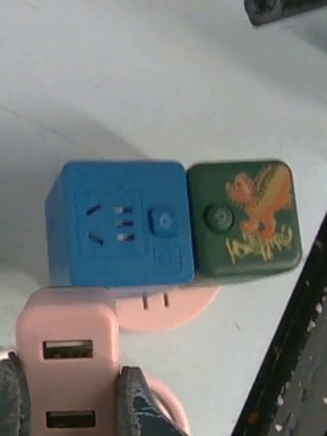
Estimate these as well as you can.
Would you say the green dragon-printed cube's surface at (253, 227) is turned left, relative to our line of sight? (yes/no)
No.

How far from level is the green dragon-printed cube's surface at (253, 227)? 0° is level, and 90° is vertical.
1 deg.

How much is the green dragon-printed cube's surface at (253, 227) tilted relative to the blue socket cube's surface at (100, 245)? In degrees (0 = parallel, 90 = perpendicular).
0 deg.

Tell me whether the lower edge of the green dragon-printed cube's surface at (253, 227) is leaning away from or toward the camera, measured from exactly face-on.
Toward the camera.

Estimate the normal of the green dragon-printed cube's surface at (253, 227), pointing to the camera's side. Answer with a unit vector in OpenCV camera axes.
[0.31, -0.22, -0.93]

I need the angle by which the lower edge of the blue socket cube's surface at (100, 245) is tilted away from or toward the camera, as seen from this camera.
10 deg toward the camera.

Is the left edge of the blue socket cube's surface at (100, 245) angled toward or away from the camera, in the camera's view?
Toward the camera.

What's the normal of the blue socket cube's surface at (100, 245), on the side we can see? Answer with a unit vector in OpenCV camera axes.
[0.32, -0.22, -0.92]

